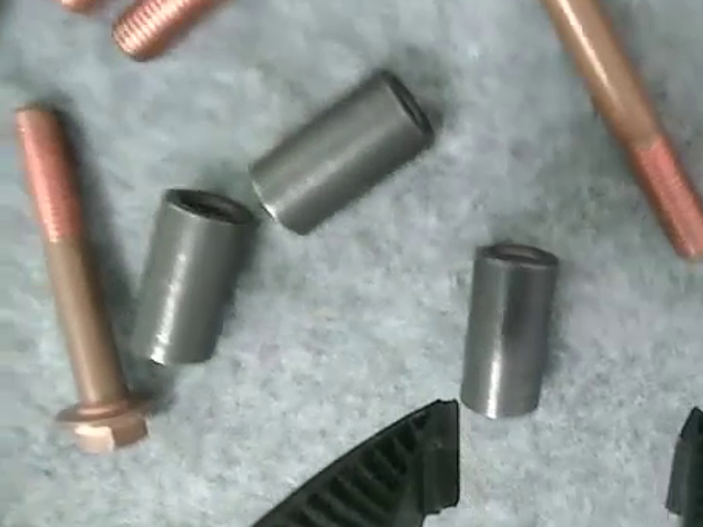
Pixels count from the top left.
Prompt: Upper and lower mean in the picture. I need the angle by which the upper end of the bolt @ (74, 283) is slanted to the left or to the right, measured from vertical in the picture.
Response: left by 13°

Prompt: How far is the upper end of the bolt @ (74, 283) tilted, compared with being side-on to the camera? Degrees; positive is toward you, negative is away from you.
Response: 5

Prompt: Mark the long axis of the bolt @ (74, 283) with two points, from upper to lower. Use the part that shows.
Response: (34, 107) and (114, 450)

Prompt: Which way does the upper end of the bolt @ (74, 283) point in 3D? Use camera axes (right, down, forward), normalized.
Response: x=-0.14, y=-0.98, z=-0.11

